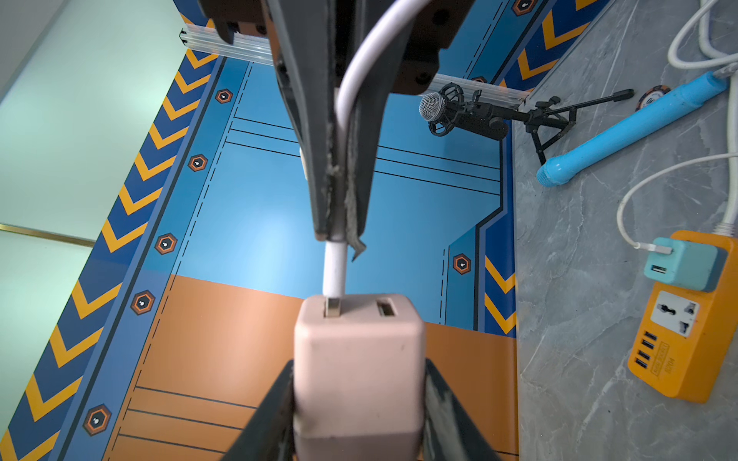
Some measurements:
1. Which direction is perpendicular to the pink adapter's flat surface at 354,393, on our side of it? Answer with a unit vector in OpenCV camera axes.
(0.10, 0.06, -0.99)
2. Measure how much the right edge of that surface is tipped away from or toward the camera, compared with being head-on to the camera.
away by 4 deg
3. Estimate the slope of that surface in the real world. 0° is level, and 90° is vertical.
87 deg
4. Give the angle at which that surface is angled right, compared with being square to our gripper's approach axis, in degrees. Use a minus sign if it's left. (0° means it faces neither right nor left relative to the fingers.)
5
